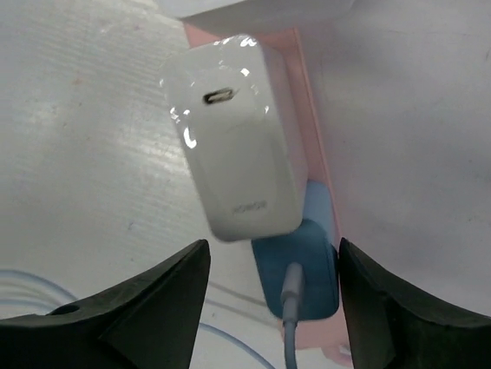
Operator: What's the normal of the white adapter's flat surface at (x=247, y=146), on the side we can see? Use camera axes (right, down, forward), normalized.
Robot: [-0.03, 0.26, -0.97]
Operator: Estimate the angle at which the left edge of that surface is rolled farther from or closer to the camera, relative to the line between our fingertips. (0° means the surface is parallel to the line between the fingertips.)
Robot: Closer to the camera by 5 degrees
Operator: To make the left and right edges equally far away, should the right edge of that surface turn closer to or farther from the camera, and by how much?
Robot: Turn it farther from the camera by 1 degree
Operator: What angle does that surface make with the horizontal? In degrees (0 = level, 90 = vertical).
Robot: 6 degrees
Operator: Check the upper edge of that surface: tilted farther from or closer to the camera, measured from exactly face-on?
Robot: Closer to the camera
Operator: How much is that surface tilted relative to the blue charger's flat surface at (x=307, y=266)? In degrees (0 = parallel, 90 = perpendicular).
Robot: 4 degrees
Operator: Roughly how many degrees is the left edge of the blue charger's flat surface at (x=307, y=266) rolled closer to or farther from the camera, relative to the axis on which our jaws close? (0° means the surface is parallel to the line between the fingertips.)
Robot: Closer to the camera by 2 degrees
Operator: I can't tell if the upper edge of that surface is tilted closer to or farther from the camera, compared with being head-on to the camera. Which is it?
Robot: Closer to the camera
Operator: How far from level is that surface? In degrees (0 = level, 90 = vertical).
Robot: 2 degrees
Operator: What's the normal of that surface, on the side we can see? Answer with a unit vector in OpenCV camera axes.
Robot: [-0.09, 0.27, -0.96]
